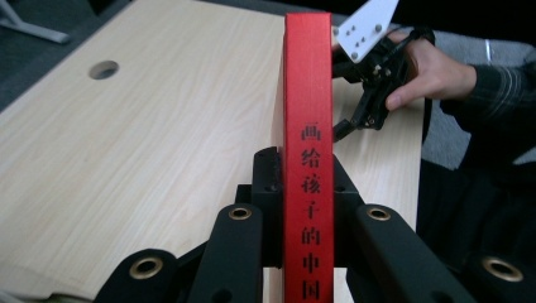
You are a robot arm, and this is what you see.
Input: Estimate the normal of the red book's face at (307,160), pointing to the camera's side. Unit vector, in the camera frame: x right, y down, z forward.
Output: [0.03, -0.11, -0.99]
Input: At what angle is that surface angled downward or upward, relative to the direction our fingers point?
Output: up by 24°
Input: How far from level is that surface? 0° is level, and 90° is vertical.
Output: 27°
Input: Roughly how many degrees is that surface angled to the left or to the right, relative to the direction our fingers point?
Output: right by 2°
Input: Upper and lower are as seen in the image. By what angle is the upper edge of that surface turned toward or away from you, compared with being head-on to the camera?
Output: away by 5°
